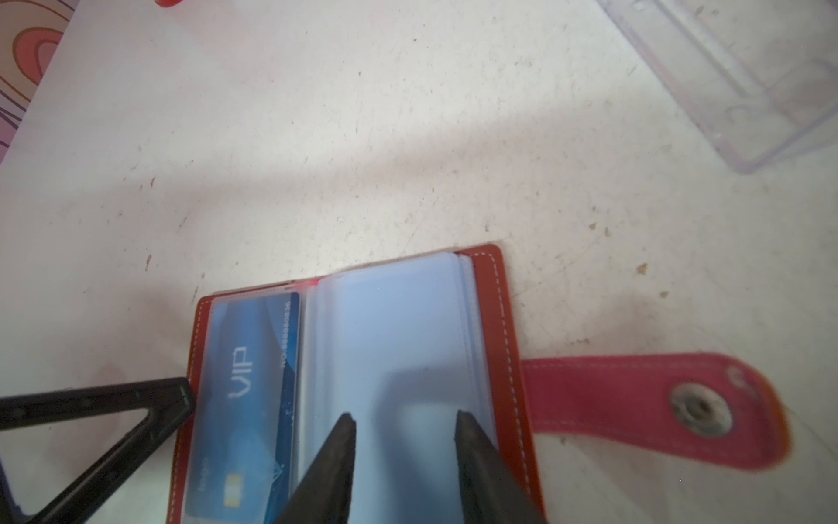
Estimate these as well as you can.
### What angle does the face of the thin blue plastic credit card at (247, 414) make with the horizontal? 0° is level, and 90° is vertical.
1 degree

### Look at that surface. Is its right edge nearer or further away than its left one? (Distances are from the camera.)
Nearer

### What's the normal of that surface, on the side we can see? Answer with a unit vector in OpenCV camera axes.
[-0.28, -0.27, -0.92]

